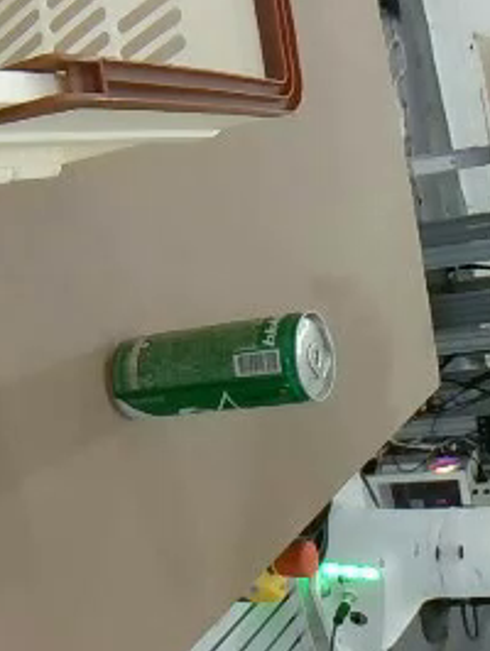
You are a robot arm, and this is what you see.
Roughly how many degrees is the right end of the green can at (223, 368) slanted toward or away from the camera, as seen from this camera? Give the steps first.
Ends: right (334, 350); left (112, 387)
Axis, left to right (right, down, forward): (0.85, -0.16, -0.51)
Result: 33 deg toward
